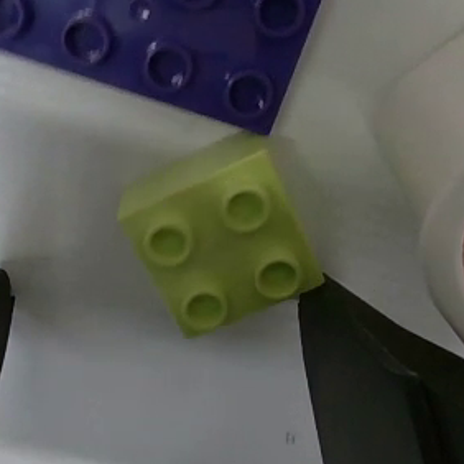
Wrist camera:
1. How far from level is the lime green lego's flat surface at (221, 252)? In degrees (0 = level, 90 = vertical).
1°
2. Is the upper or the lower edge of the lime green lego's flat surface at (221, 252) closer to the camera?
Upper
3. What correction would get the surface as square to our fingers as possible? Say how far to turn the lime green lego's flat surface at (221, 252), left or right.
0°
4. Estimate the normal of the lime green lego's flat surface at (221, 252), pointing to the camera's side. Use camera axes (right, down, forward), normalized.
[0.07, 0.38, -0.92]
